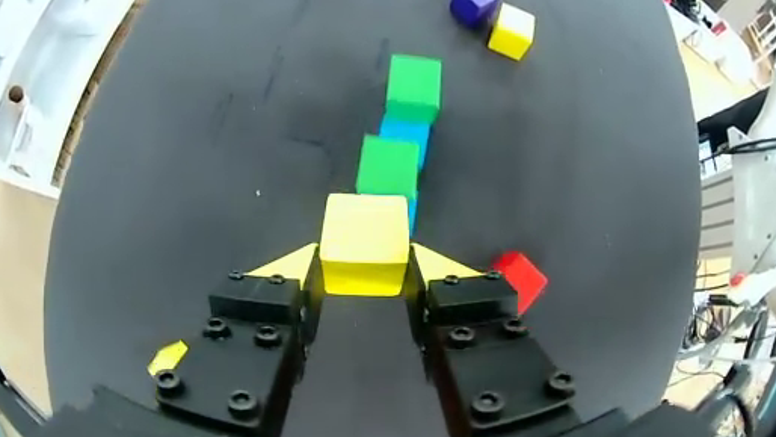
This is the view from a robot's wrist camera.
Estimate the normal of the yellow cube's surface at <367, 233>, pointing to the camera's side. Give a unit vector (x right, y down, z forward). x=0.08, y=-0.61, z=-0.79
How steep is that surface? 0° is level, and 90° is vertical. 34 deg.
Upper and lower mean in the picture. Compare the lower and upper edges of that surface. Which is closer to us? Lower.
